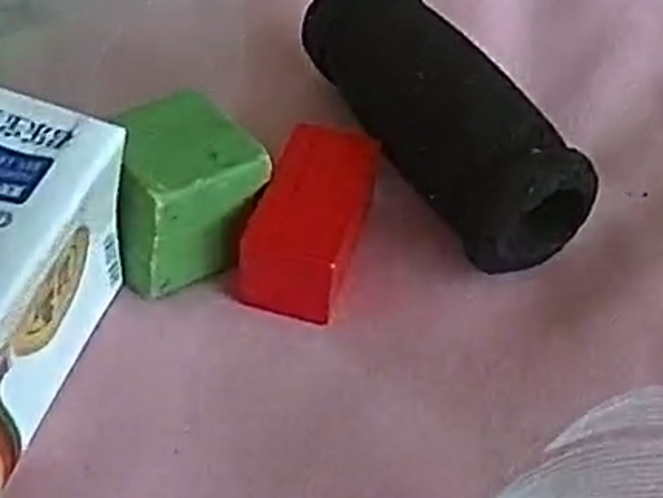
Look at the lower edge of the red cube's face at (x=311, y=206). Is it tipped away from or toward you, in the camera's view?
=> Toward me
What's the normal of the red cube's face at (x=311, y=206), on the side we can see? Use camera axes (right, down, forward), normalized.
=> [0.07, -0.66, -0.75]
